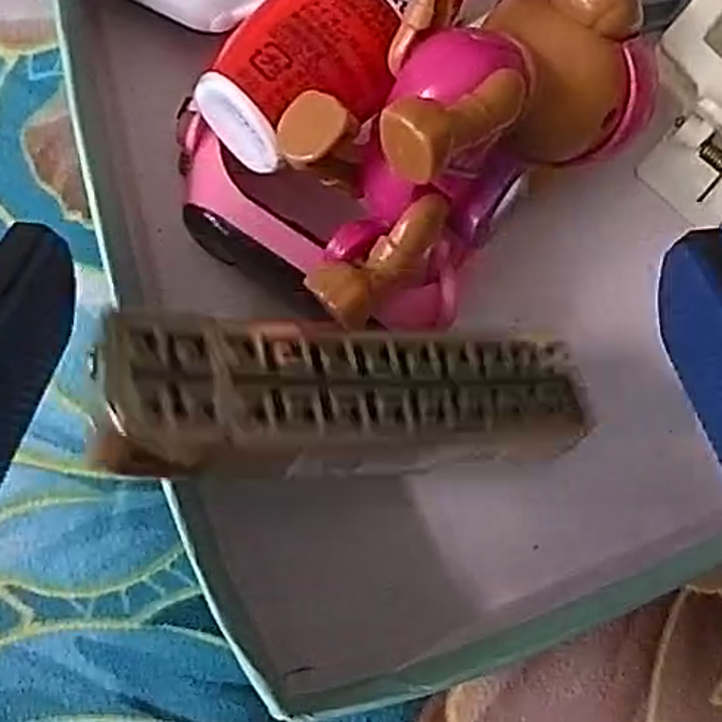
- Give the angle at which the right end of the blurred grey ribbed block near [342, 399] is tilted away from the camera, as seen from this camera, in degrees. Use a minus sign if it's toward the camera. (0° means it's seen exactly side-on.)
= 26
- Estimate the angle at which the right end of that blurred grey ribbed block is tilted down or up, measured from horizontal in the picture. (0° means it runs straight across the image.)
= 2° down
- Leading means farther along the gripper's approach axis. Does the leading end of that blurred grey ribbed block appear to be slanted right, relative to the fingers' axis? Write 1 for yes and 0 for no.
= 1
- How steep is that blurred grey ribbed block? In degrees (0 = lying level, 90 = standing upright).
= 17°
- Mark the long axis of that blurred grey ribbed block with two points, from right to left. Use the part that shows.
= [589, 395] and [95, 381]
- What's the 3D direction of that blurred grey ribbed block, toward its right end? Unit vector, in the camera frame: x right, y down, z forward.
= [0.90, 0.04, 0.43]
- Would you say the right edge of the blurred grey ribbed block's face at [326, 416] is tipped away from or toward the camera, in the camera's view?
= Away
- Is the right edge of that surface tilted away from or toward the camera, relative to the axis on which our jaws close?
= Away
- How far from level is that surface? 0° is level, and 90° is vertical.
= 18°
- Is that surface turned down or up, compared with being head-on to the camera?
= Up
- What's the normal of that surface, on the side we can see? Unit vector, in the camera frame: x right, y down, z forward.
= [0.42, -0.23, -0.88]
